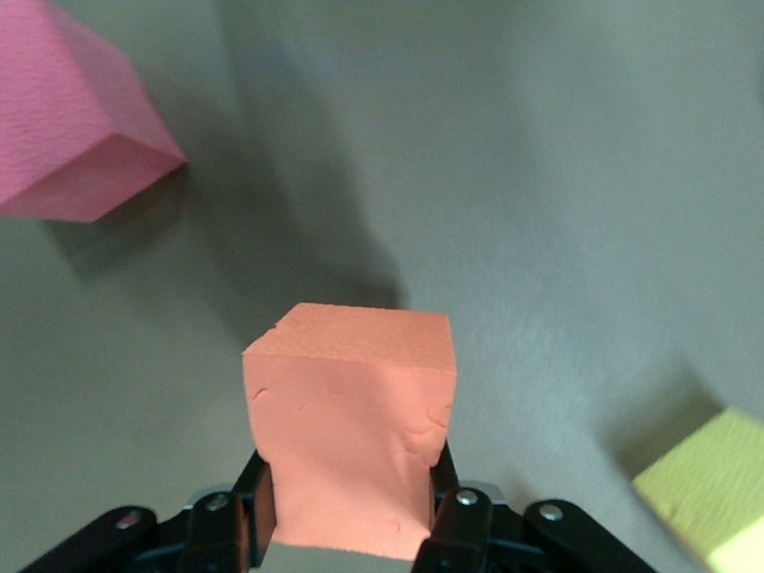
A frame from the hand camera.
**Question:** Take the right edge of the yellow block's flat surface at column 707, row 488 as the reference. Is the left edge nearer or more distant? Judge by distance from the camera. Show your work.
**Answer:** Normal (right, down, forward): (-0.66, -0.76, 0.02)
Result: More distant

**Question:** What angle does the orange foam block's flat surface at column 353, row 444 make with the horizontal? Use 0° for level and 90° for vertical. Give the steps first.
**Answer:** Normal (right, down, forward): (-0.08, 0.33, -0.94)
Up: (-0.05, 0.07, -1.00)
Result: 15 degrees

